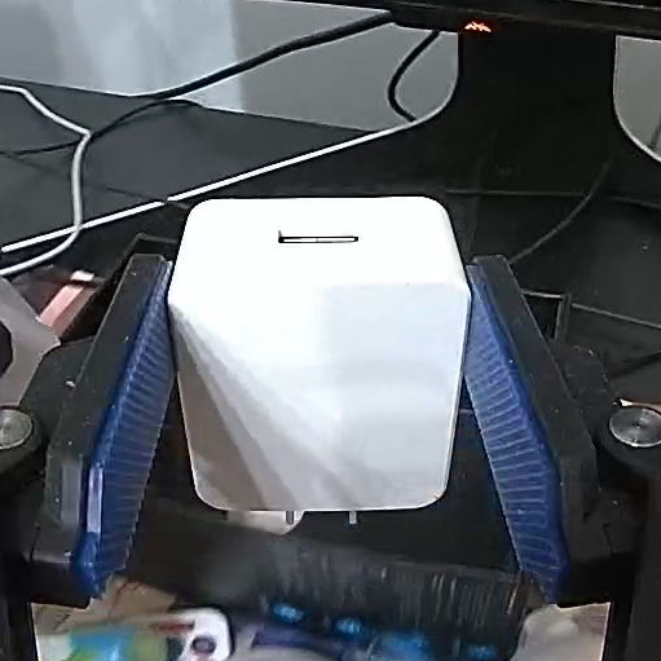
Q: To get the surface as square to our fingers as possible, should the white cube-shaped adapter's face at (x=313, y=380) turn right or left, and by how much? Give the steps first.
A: Normal (right, down, forward): (0.03, 0.62, -0.79)
Fingers: (-0.01, -0.54, 0.84)
Result: Turn it 1° left.
